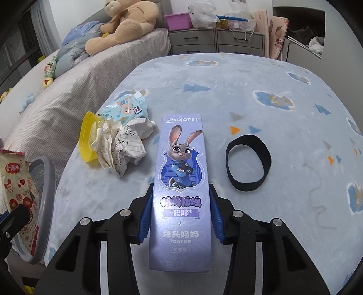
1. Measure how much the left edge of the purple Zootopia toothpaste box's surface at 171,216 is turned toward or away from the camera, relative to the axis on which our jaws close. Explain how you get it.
Normal (right, down, forward): [-0.04, -0.58, -0.81]
Line between the fingertips: [1.00, 0.00, 0.00]
Result: Away by 3°.
